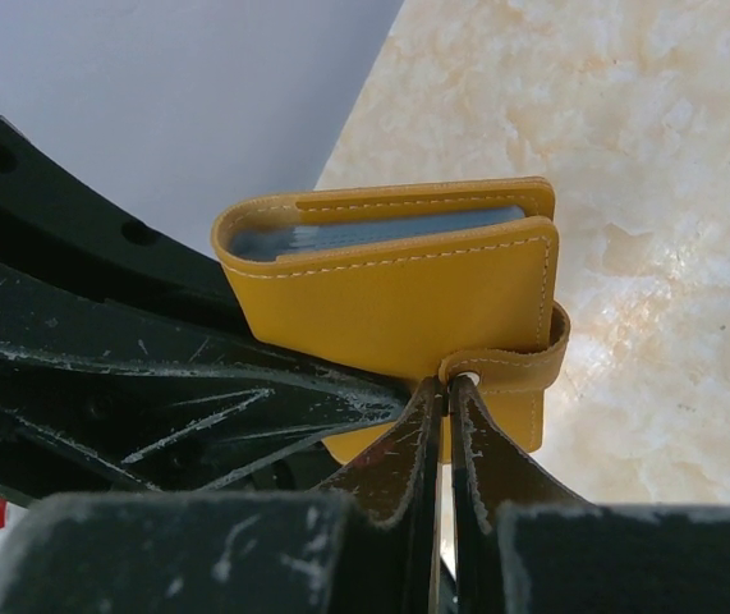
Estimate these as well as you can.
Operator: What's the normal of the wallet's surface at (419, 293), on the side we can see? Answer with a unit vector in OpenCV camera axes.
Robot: [0.01, 0.70, -0.72]
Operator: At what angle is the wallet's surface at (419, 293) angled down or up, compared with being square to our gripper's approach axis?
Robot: up by 5°
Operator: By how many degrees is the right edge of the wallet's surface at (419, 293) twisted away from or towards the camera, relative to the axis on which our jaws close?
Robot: away from the camera by 8°
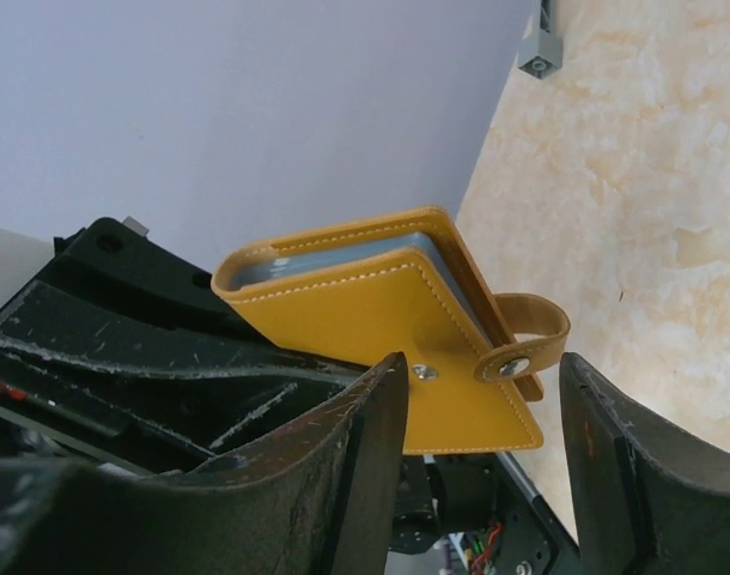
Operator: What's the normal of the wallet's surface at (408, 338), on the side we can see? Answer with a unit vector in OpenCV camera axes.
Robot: [-0.30, 0.72, -0.62]
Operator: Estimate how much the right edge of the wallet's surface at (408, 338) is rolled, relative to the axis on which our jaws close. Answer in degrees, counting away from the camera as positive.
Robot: -8
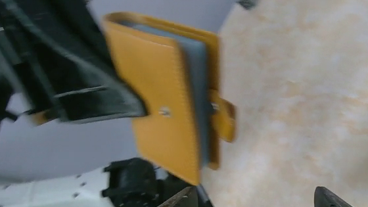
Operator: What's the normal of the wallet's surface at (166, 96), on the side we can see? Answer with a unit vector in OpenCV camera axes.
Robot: [-0.68, 0.37, -0.63]
